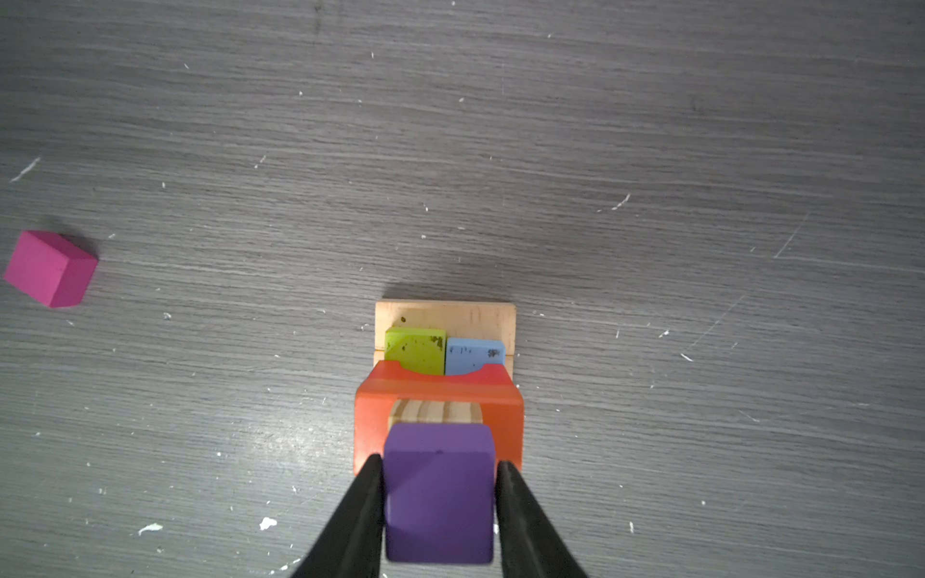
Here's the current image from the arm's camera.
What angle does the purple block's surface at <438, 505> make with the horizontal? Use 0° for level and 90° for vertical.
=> 5°
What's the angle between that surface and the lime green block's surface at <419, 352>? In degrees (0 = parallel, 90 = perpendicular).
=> 8°
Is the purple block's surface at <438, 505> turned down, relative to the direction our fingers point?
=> no
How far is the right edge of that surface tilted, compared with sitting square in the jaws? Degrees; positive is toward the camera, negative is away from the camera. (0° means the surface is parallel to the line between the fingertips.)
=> 1
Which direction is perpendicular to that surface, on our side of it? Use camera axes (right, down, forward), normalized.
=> (0.04, 0.00, -1.00)
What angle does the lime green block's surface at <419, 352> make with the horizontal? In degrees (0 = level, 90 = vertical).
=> 13°
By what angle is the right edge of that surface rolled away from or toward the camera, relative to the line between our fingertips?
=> toward the camera by 5°
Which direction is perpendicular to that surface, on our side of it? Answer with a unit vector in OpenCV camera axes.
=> (-0.02, -0.14, -0.99)
